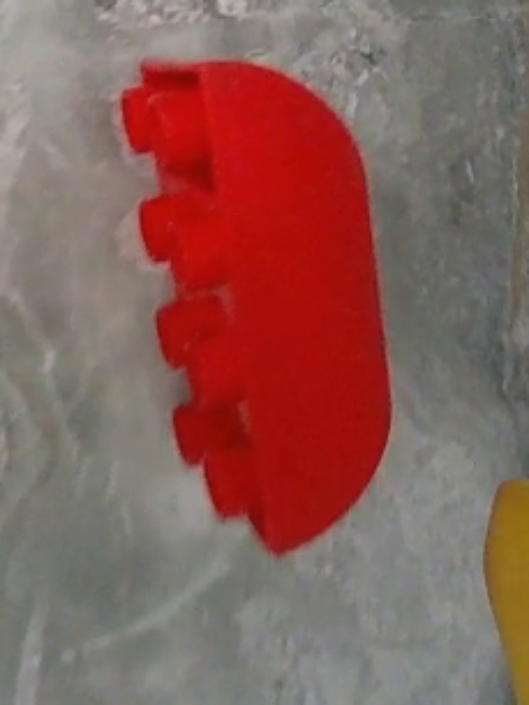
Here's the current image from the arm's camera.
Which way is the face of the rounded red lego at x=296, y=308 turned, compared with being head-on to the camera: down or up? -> Down
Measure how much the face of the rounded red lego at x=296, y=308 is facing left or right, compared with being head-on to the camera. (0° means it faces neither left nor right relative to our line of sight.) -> Right by 18°
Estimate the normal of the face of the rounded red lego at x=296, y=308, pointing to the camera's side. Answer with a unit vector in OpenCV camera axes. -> x=0.27, y=0.32, z=-0.91
